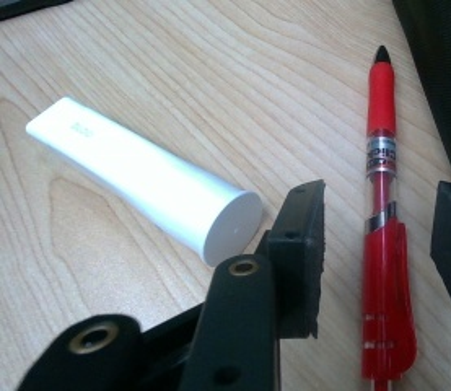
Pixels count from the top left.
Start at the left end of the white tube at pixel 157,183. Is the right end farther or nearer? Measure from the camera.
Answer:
nearer
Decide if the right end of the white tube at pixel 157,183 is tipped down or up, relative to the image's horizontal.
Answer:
down
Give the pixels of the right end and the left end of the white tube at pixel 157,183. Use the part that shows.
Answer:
247,243 and 42,107
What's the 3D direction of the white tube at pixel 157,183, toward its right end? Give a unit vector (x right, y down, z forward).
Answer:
(0.69, 0.45, -0.56)
